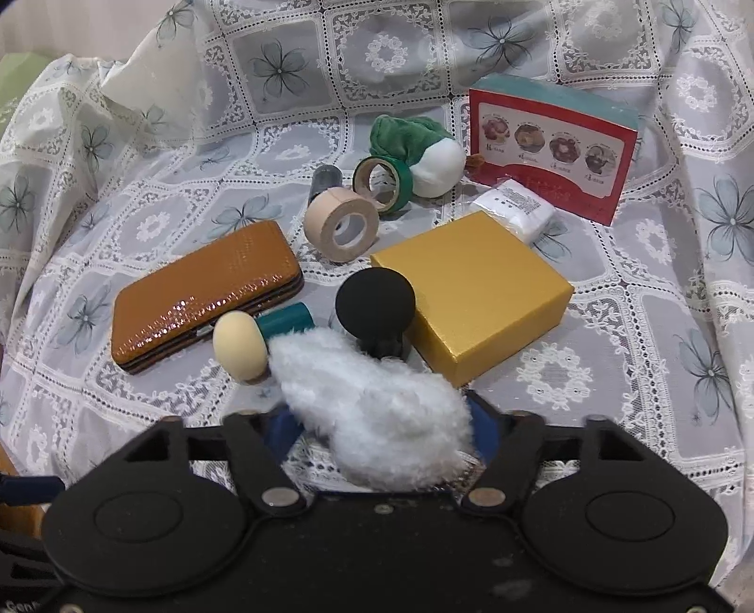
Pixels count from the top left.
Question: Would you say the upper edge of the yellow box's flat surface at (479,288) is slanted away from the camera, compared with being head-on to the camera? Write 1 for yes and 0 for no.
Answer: 1

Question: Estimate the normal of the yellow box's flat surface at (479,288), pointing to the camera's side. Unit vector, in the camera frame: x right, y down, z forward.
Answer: x=-0.10, y=-0.63, z=-0.77

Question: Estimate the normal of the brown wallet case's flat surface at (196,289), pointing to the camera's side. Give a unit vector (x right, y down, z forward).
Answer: x=-0.08, y=-0.61, z=-0.79

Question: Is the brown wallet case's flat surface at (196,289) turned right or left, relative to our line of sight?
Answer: left

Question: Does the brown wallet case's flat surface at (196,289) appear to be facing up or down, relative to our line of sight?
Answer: up

